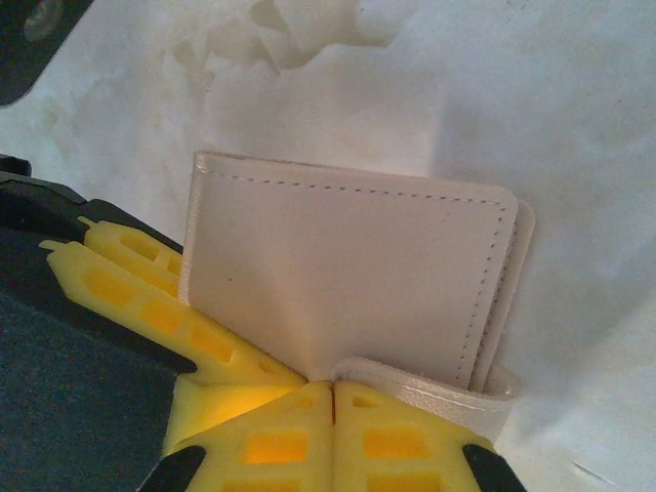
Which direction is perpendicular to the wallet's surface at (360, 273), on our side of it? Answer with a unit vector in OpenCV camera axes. (0.02, 0.32, -0.95)
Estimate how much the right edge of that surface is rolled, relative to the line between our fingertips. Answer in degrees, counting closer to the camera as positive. -1
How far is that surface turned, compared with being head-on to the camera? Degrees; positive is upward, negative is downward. -22
